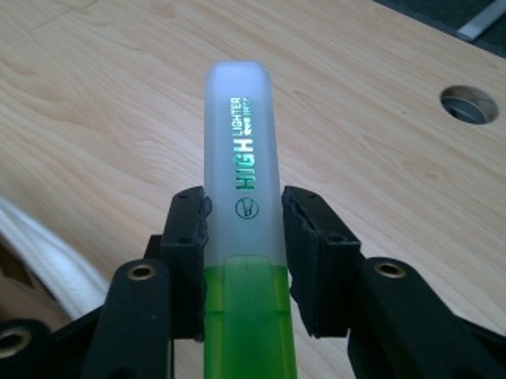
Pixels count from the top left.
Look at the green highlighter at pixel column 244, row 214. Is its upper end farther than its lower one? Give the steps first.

Ends: upper column 239, row 61; lower column 249, row 378
Axis, lower to upper (right, down, forward): [-0.04, -0.87, 0.49]
Result: Yes

